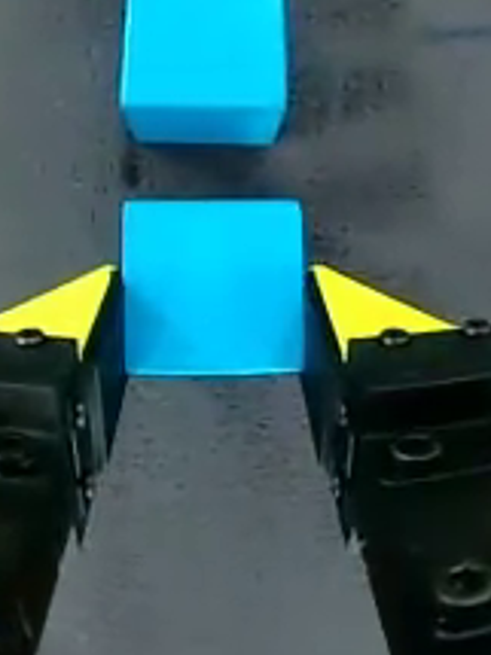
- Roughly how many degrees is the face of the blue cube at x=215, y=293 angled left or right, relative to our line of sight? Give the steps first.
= Normal (right, down, forward): x=0.05, y=0.03, z=-1.00
Result: 0 degrees.
